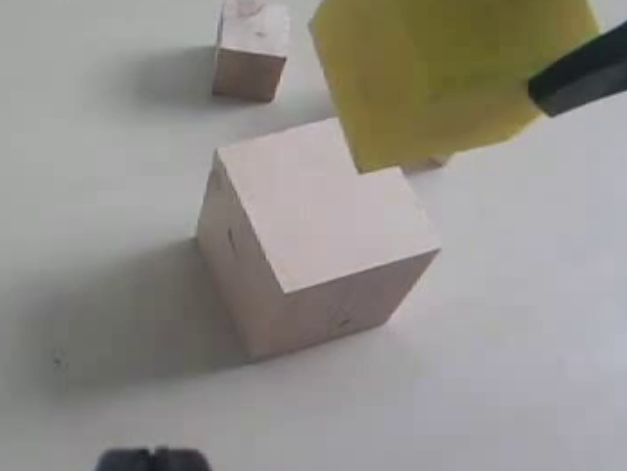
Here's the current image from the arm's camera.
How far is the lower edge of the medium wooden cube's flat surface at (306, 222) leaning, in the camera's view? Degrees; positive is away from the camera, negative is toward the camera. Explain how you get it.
Normal (right, down, forward): (0.25, -0.51, -0.82)
Result: -33
